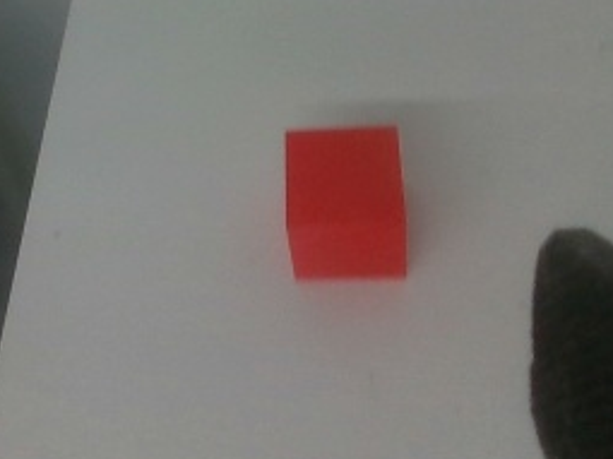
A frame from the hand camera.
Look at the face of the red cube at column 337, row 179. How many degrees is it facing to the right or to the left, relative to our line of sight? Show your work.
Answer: Normal (right, down, forward): [-0.11, -0.48, -0.87]
Result: left by 6°
